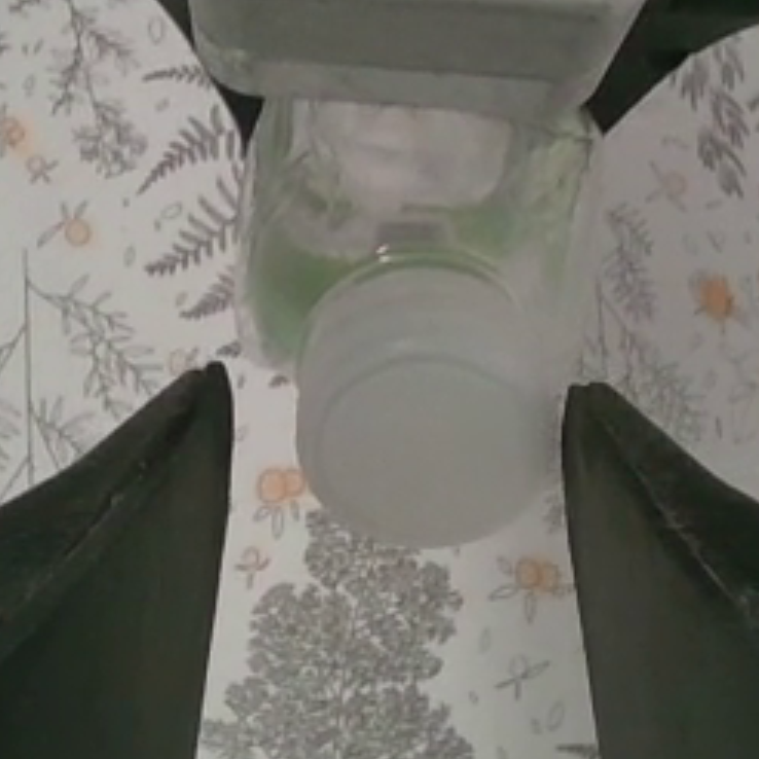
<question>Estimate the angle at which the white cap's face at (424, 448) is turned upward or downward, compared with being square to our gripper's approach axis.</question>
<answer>26 deg upward</answer>
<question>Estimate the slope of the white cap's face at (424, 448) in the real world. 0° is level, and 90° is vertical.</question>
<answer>44 deg</answer>
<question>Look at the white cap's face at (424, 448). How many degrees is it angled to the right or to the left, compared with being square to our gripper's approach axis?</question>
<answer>2 deg to the right</answer>
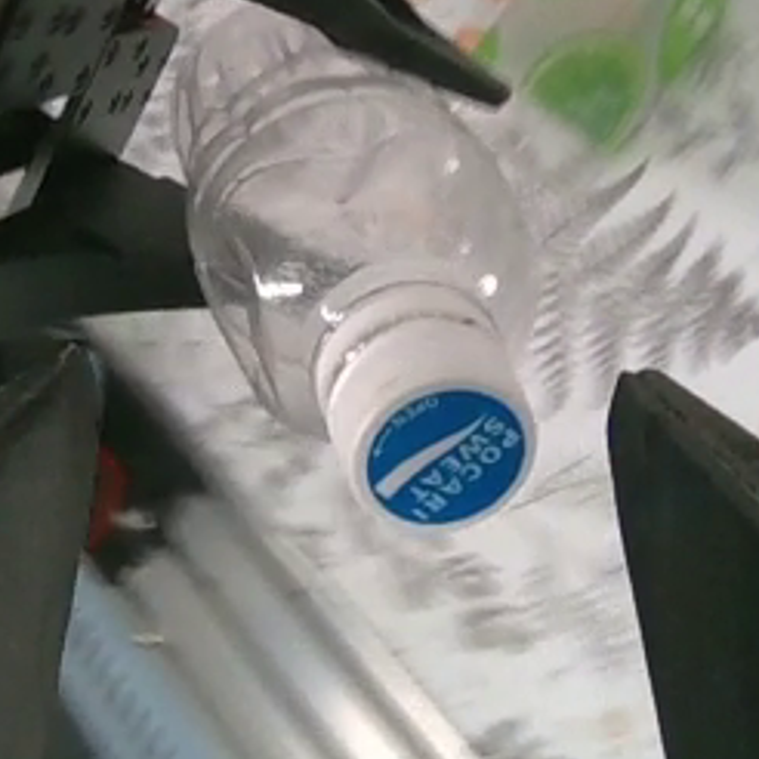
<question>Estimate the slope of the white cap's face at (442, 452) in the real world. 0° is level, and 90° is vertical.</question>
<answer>61 deg</answer>
